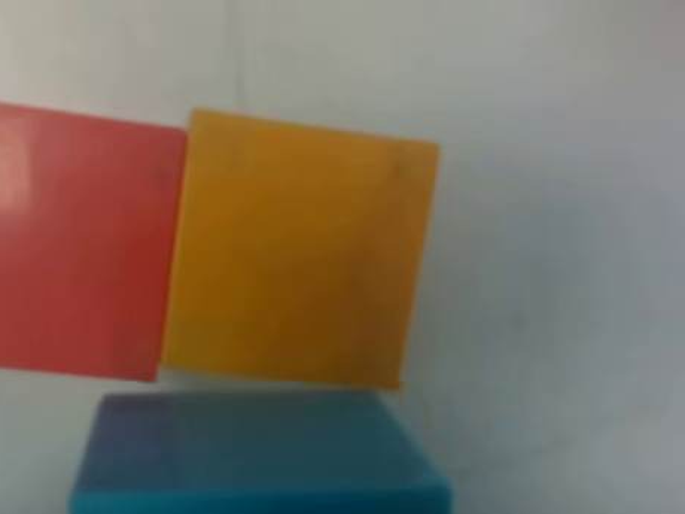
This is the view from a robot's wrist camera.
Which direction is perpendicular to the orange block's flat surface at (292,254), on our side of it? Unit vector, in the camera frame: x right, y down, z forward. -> x=0.24, y=0.05, z=-0.97
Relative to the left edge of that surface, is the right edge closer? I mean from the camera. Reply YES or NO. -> NO
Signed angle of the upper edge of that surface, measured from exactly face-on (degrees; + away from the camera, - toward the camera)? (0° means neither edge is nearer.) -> -3
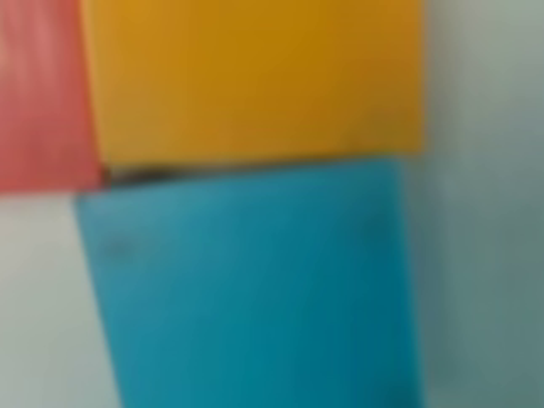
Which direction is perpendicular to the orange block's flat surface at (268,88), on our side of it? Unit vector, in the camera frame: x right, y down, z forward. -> x=0.07, y=0.10, z=-0.99
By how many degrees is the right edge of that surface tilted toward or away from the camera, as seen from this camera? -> 4 degrees away from the camera
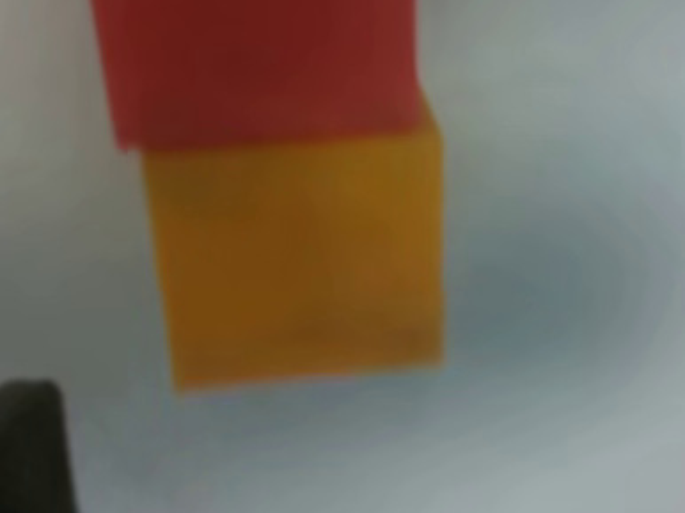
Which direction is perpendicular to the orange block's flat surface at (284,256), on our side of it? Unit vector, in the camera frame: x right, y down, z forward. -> x=0.10, y=0.52, z=-0.85
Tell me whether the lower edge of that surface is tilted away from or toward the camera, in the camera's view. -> Away from the camera
